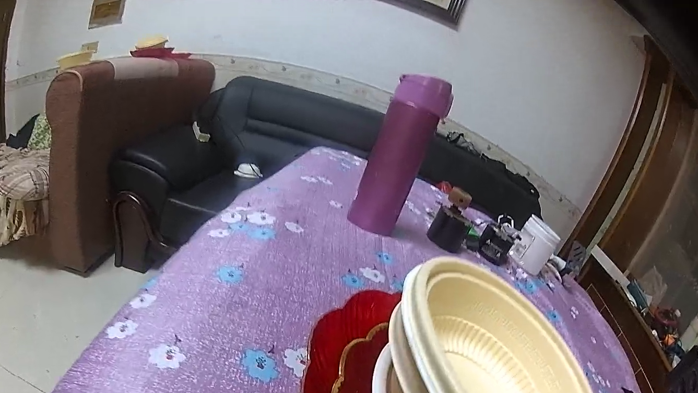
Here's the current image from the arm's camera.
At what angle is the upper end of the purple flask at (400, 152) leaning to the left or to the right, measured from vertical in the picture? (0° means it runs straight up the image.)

22 degrees right

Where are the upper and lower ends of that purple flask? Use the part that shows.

(430, 74) and (368, 231)

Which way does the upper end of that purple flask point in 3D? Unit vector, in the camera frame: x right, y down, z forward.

x=0.34, y=-0.91, z=-0.22

